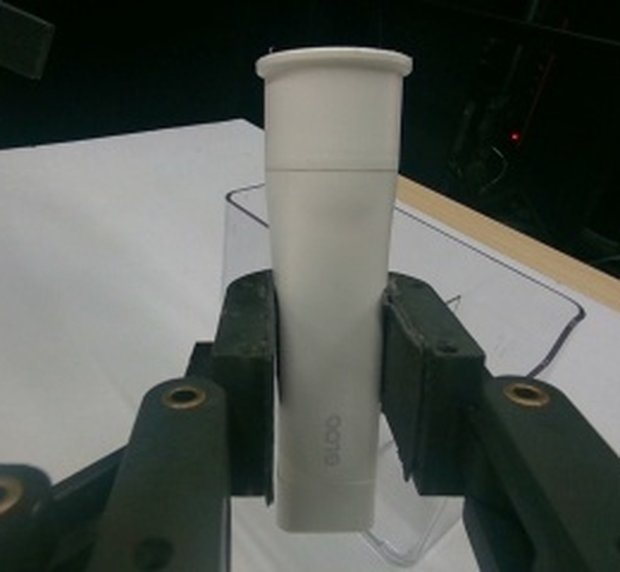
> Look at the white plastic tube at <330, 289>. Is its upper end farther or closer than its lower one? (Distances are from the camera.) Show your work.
Ends: upper <332, 48>; lower <328, 532>
Axis, lower to upper (right, down, forward): (-0.01, -0.91, -0.41)
Result: Closer
